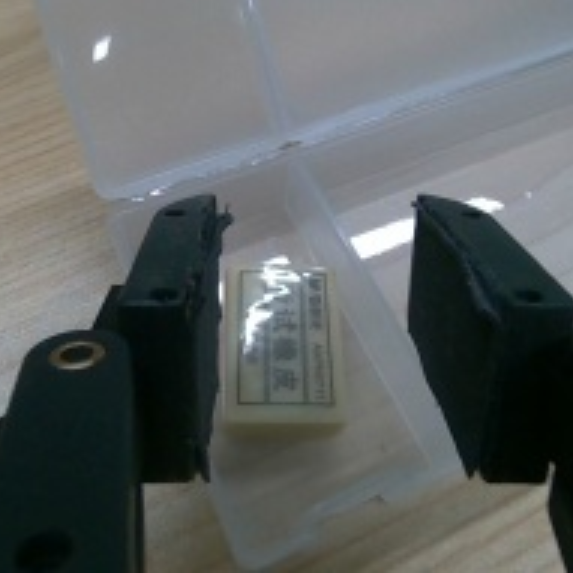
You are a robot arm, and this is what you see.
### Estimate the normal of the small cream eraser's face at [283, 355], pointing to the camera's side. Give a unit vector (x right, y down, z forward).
[0.06, -0.48, -0.87]

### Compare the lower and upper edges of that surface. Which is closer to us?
Lower

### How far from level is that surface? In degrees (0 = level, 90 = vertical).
4 deg

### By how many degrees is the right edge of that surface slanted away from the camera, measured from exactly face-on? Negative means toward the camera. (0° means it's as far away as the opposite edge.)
3

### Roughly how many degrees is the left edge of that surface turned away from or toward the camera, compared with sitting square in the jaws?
1 deg toward

